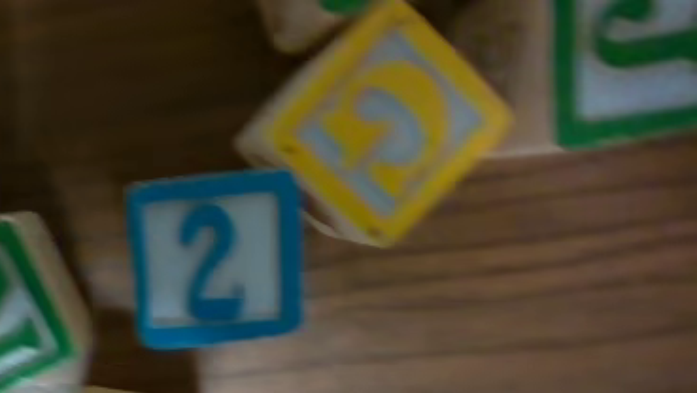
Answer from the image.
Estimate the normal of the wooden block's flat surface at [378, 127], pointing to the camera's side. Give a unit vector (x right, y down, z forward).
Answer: (0.30, 0.02, -0.95)
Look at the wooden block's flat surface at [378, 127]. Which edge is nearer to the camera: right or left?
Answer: left
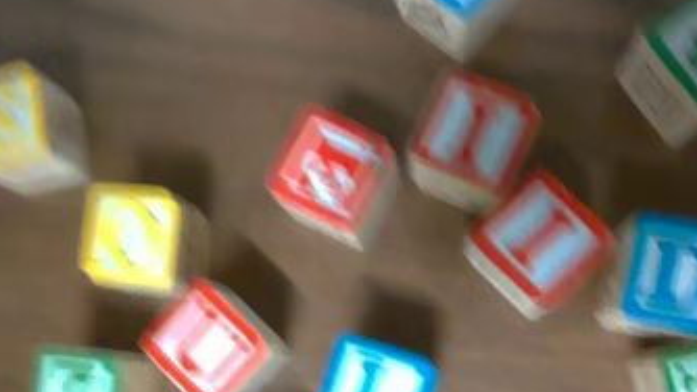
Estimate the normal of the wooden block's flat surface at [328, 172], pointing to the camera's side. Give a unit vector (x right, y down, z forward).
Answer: (-0.13, -0.24, -0.96)
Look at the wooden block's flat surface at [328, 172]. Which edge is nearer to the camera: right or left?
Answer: right
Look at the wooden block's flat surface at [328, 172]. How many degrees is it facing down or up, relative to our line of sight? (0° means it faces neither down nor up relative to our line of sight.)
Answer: up by 16 degrees
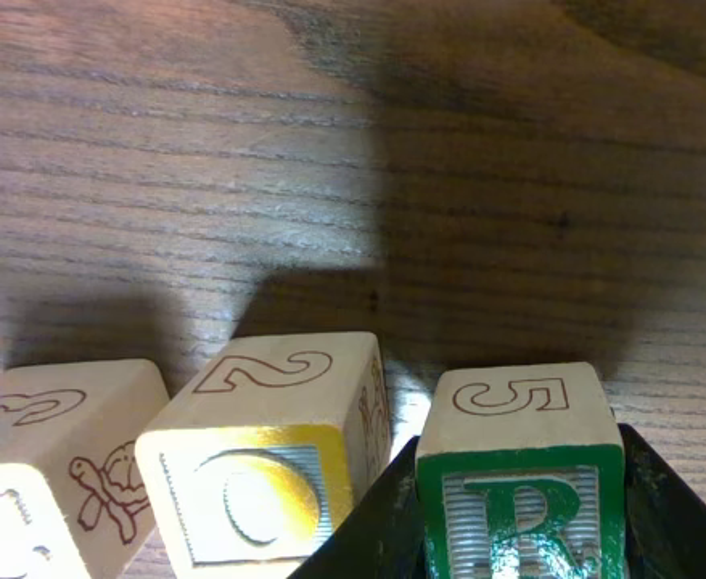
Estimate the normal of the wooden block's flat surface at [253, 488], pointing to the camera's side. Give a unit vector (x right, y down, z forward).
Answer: (-0.17, 0.28, -0.94)
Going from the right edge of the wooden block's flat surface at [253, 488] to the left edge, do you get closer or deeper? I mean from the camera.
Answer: deeper
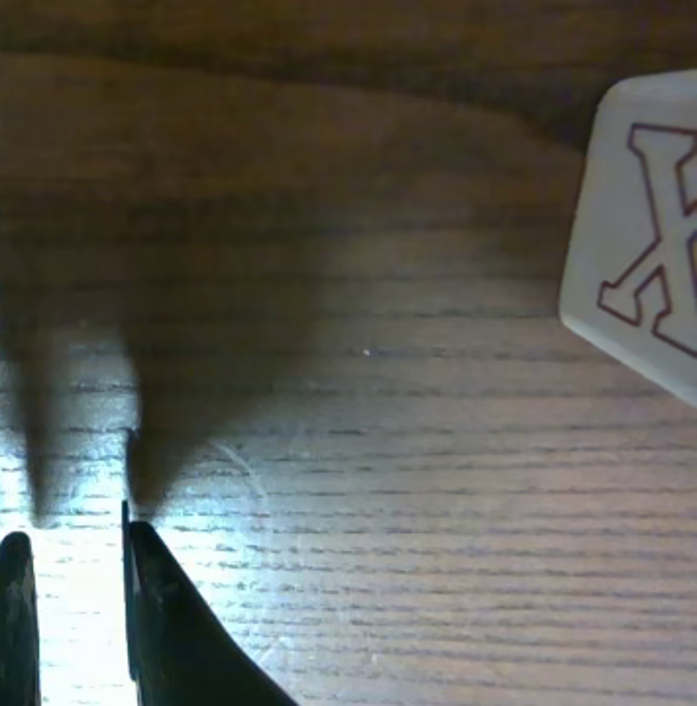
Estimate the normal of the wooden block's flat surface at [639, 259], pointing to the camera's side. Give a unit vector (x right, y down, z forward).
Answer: (-0.97, 0.06, -0.25)
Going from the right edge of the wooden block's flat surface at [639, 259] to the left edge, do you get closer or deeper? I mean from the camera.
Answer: deeper
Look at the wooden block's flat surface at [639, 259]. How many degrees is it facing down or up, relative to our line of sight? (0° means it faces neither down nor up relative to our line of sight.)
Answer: down by 4 degrees
